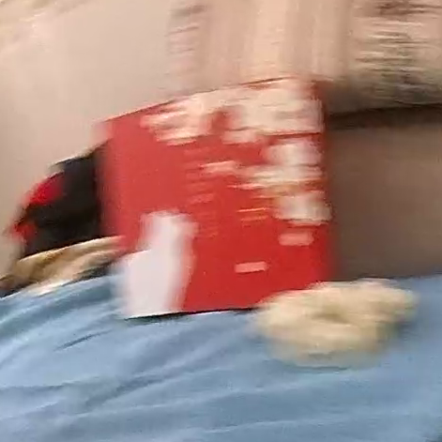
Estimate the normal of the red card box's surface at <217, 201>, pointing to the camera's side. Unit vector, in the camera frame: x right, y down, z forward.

[-0.45, 0.01, -0.89]

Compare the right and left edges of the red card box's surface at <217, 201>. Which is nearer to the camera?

the right edge

